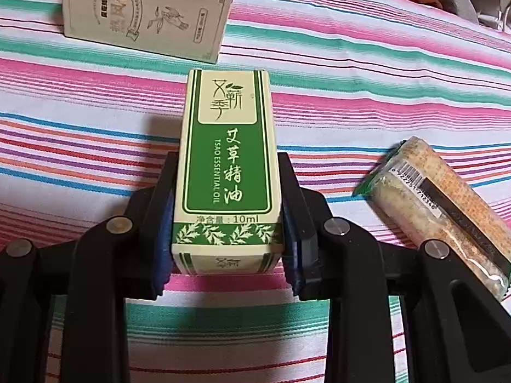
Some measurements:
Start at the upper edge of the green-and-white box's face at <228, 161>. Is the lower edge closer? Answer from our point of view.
yes

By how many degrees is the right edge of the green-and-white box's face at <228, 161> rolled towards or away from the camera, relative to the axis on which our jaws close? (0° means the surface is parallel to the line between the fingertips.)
towards the camera by 2°

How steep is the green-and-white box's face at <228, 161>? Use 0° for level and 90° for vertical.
13°

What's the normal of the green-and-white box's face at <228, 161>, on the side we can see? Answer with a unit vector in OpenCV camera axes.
[0.05, -0.42, -0.91]

